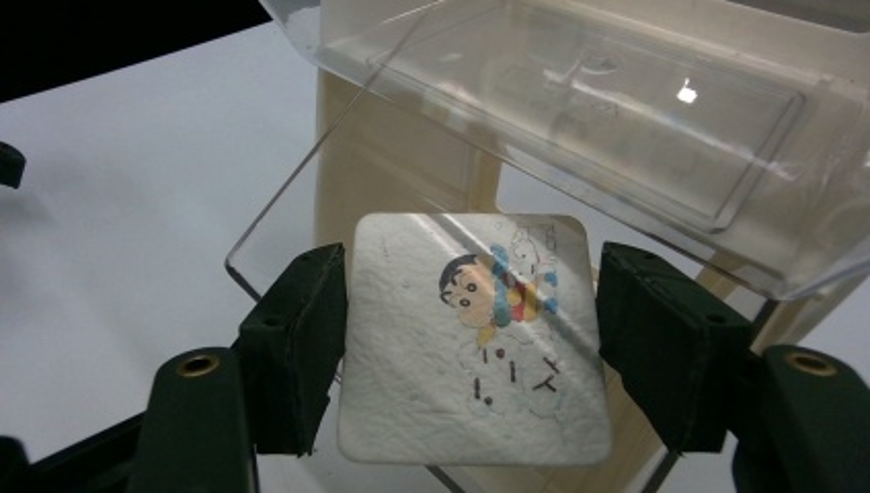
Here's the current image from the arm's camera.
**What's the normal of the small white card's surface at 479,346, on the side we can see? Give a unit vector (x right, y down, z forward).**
(-0.03, -0.39, -0.92)

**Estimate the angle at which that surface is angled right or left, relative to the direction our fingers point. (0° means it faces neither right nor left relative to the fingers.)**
3° left.

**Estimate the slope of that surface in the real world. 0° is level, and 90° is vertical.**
20°.

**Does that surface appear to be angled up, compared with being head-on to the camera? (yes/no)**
Yes.

